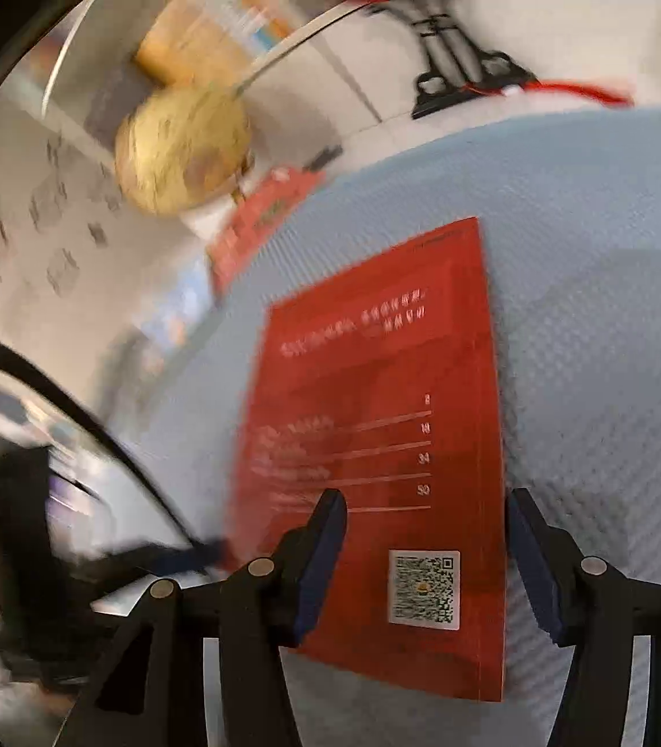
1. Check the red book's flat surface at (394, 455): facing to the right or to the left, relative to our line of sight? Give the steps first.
Normal (right, down, forward): (-0.64, -0.45, -0.63)
Result: To the left.
